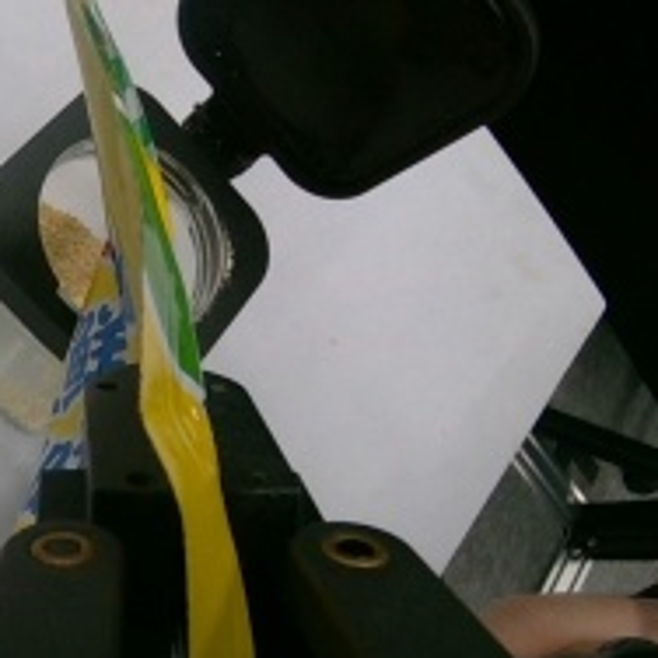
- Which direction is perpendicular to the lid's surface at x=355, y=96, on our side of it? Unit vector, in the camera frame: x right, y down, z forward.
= [-0.38, 0.61, -0.69]
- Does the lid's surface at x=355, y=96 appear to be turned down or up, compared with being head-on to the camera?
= down
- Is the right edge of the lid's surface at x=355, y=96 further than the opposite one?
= no
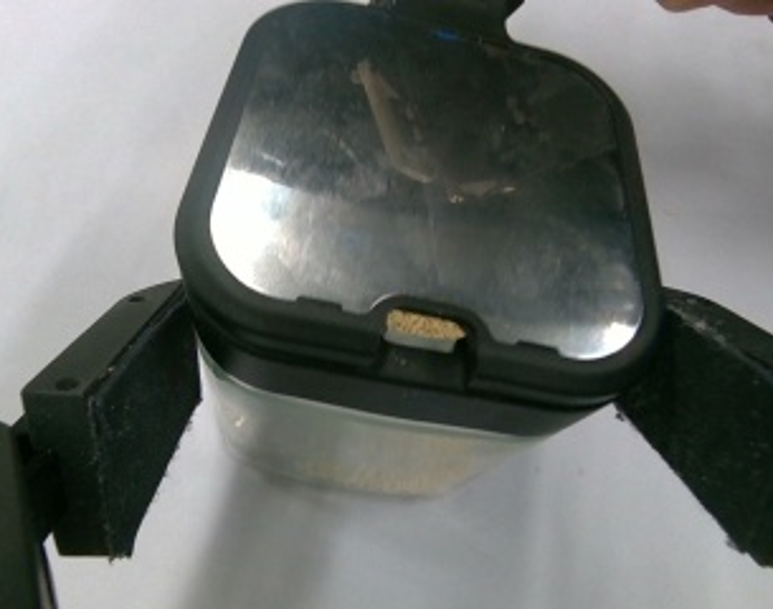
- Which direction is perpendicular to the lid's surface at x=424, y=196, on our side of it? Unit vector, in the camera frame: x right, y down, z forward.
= [0.20, -0.45, -0.87]
